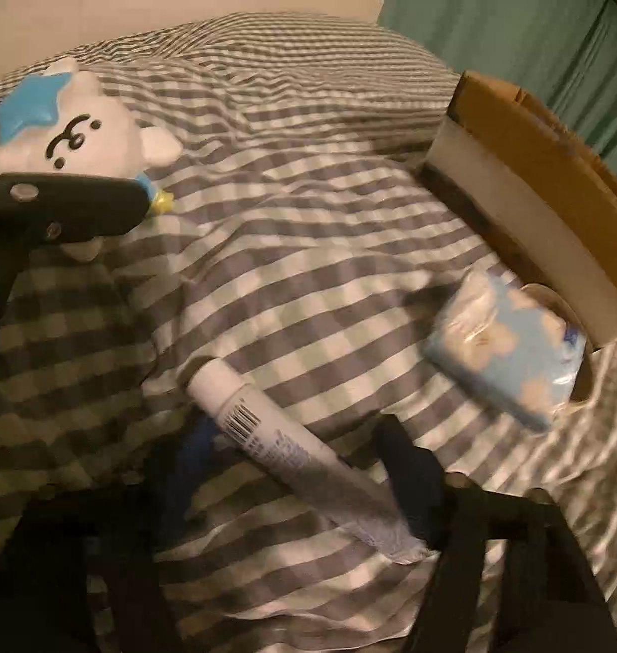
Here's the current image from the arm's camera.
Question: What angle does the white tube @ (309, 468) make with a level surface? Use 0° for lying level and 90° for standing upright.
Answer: 0°

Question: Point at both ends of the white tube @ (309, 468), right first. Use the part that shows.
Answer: (425, 558) and (201, 367)

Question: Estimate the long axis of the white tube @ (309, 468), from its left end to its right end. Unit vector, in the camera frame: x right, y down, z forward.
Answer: x=0.74, y=0.66, z=-0.13

